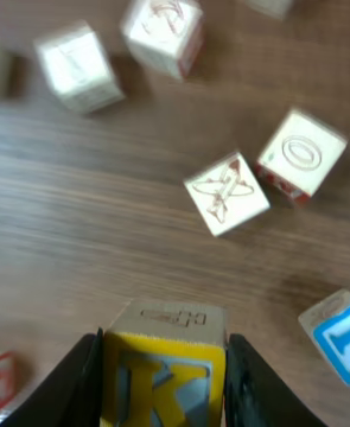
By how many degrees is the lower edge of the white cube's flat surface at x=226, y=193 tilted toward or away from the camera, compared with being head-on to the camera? toward the camera by 4°
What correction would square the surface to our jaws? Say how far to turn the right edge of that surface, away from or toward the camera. turn it away from the camera by 7°
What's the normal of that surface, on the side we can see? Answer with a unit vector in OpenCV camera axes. [-0.11, -0.02, -0.99]
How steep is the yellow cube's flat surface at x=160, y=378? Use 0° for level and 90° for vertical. 5°
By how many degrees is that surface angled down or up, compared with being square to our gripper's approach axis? up by 23°
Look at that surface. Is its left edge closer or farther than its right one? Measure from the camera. farther
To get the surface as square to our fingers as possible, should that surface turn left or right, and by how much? turn it right by 7°
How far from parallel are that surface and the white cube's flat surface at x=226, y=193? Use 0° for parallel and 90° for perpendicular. 3°
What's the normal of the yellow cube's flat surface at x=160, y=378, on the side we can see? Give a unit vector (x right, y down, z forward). [-0.09, 0.03, -1.00]
